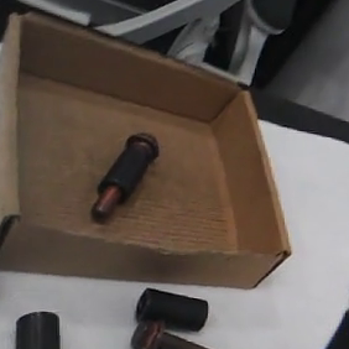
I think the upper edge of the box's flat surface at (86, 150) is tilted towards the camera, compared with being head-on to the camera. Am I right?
No
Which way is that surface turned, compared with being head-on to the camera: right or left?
Right
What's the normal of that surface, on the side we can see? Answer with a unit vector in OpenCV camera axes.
[0.41, -0.63, -0.65]
